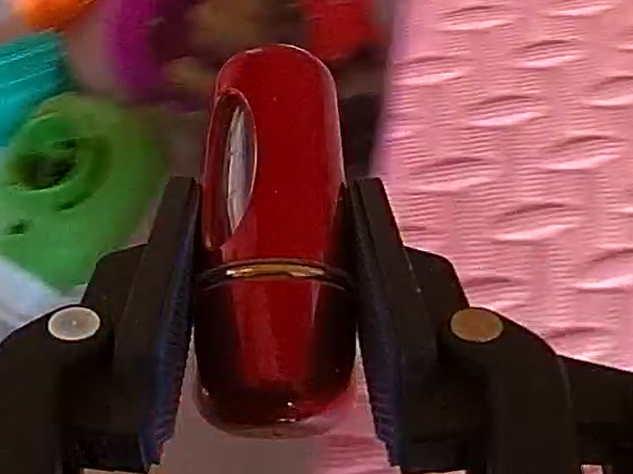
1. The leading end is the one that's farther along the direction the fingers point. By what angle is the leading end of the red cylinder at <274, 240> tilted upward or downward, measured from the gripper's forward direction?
40° up
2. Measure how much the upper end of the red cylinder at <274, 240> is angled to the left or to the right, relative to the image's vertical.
1° right
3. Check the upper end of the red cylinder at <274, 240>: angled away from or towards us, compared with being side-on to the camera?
Away
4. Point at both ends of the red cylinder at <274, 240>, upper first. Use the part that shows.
<276, 46> and <273, 433>
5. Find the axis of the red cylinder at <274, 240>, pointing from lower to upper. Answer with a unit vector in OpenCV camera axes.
x=-0.02, y=-0.96, z=0.28
